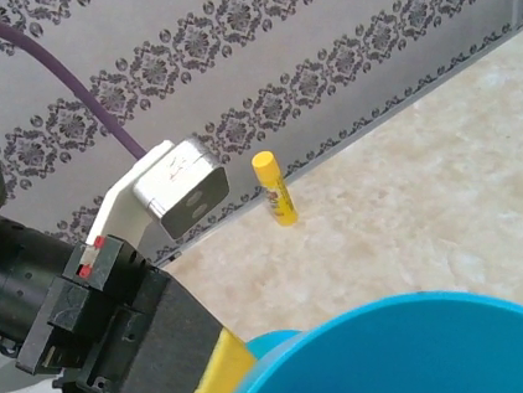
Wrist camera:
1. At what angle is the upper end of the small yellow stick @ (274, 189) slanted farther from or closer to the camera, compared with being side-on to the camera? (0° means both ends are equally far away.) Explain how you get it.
Ends: upper (259, 152); lower (290, 225)
Axis, lower to upper (right, down, forward): x=-0.32, y=-0.69, z=-0.65
Result: 41 degrees closer to the camera.
